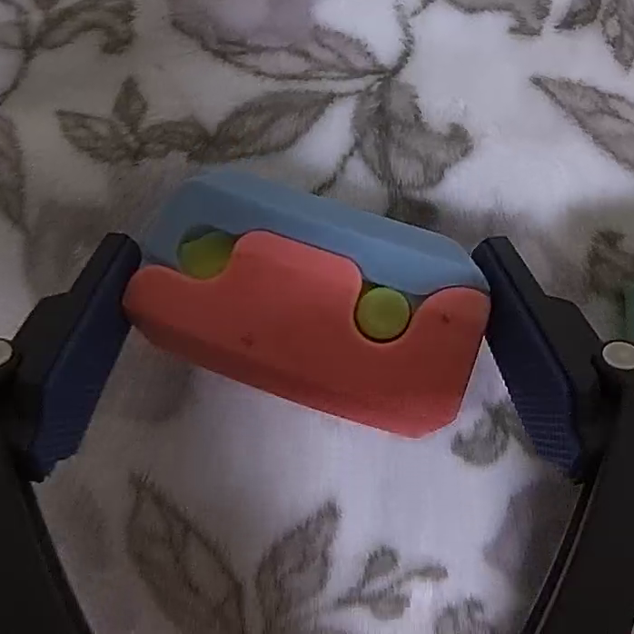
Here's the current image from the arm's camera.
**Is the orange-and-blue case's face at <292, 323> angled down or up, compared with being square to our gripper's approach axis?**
up

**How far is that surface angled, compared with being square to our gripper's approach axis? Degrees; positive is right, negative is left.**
-1

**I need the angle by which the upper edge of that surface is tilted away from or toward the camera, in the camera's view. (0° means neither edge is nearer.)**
2 degrees away

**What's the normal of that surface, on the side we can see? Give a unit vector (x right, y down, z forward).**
[0.02, -0.04, -1.00]

